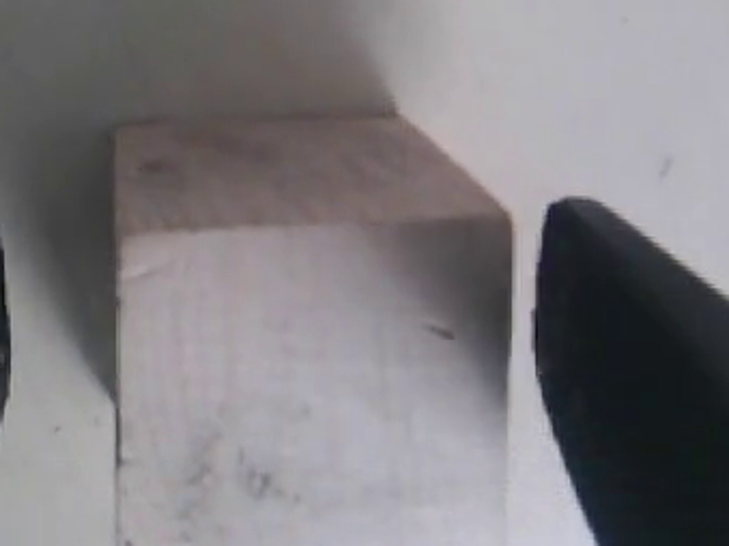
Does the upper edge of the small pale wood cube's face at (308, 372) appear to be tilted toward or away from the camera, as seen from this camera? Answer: toward
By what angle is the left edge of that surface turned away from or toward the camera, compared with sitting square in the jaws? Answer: 7 degrees toward
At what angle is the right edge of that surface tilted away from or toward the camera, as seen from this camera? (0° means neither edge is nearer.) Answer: 11 degrees away
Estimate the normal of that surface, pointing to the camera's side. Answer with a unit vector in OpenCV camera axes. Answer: (0.22, 0.37, -0.90)
